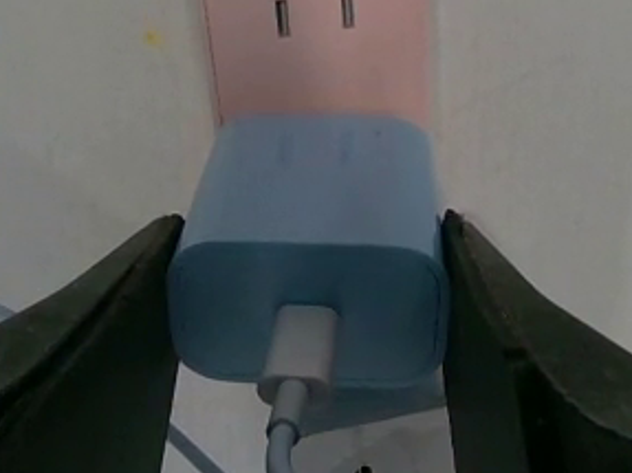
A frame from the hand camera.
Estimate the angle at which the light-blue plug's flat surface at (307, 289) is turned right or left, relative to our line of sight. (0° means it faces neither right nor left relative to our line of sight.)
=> 6 degrees left
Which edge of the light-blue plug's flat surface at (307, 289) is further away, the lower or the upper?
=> lower
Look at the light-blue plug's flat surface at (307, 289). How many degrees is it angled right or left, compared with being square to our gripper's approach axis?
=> 3 degrees left
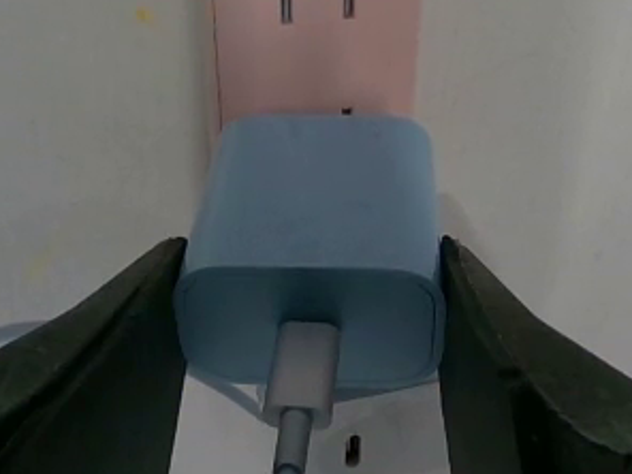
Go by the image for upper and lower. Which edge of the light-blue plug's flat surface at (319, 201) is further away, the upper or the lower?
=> upper
